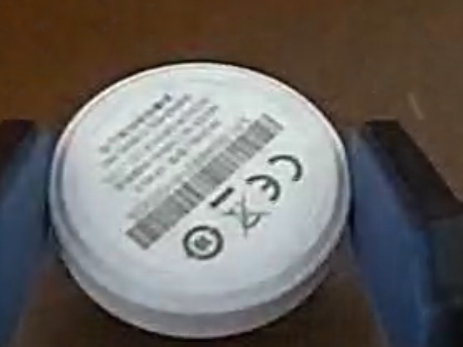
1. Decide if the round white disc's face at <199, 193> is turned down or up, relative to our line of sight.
up
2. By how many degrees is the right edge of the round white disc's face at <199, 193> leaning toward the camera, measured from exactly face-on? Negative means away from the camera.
2
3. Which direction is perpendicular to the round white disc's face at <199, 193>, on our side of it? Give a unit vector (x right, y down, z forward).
[-0.01, -0.52, -0.86]
